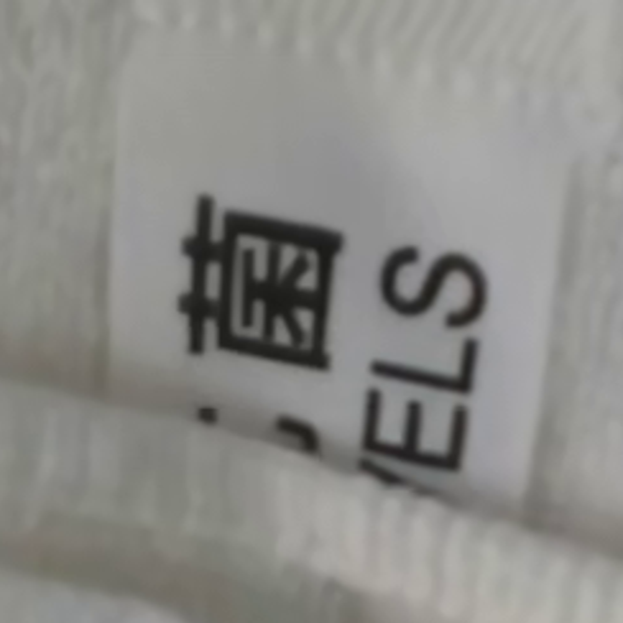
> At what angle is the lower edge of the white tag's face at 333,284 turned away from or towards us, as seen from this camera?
away from us by 6 degrees
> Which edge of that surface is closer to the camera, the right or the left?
the right edge
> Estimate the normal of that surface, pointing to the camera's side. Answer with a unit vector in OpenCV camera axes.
[-0.19, 0.13, -0.97]
